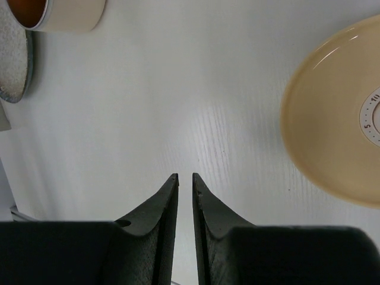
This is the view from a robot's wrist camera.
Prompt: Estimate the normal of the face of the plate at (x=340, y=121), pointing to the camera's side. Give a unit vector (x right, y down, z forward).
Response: x=-0.58, y=0.26, z=-0.77

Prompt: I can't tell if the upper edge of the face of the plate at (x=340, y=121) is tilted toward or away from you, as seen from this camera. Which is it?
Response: toward

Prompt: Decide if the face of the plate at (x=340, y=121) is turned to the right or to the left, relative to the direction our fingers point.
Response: left

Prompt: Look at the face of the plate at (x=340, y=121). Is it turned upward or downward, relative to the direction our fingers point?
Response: up

